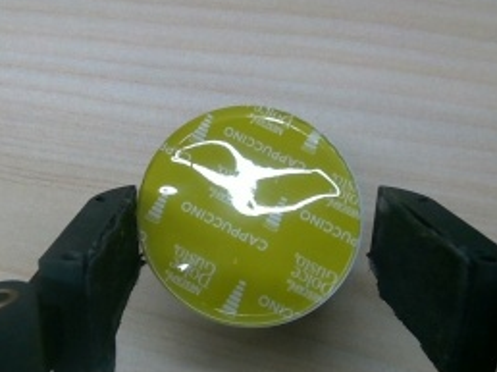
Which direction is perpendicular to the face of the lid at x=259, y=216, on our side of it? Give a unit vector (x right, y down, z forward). [0.01, -0.20, -0.98]
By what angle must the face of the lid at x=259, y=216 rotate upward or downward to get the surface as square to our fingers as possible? turn it downward by 29 deg
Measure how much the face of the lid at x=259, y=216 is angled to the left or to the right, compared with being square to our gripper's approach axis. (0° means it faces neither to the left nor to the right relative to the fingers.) to the left by 4 deg
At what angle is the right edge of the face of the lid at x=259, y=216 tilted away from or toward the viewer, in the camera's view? away from the viewer by 2 deg
